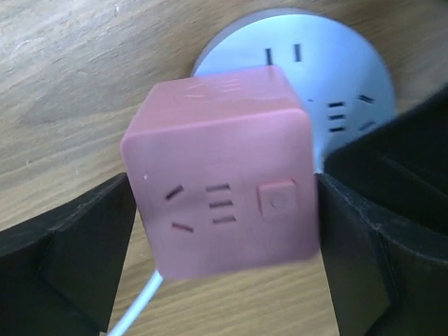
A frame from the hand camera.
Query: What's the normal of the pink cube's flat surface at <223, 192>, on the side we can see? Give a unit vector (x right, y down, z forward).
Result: (0.00, 0.42, -0.91)
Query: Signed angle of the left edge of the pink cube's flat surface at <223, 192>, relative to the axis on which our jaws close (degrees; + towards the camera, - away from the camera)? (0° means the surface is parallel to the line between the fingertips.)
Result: 2
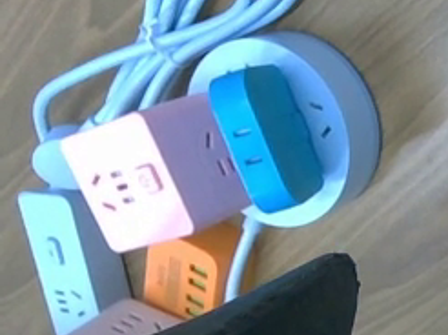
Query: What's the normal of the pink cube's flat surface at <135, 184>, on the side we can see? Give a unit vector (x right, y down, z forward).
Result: (-0.67, 0.30, -0.68)
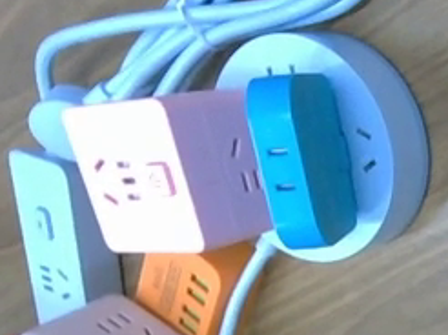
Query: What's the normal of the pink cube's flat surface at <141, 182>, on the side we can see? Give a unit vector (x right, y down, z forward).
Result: (-0.72, 0.21, -0.67)
